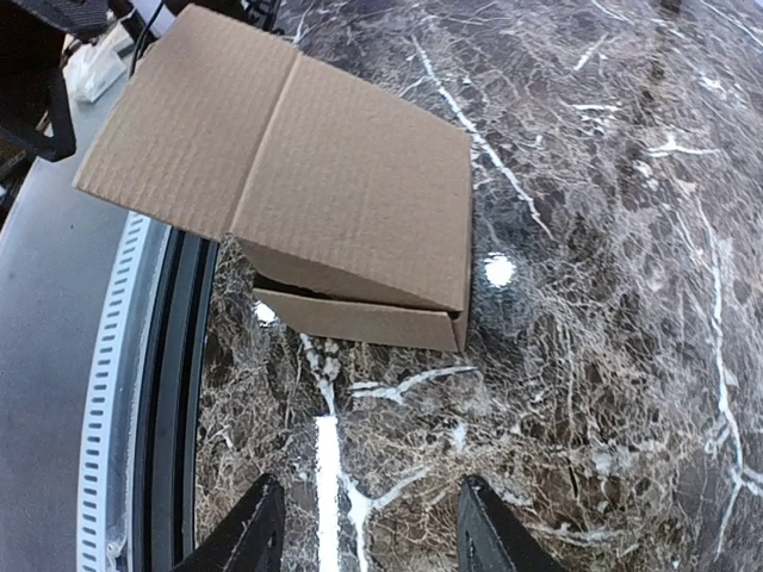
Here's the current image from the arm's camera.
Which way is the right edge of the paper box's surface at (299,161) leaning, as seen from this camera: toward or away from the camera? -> Away from the camera.
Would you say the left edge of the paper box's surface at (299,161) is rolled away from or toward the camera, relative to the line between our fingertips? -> Toward the camera.
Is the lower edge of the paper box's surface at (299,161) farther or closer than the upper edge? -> Closer.
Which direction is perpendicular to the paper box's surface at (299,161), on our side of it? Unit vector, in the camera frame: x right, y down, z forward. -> x=0.49, y=-0.19, z=-0.85
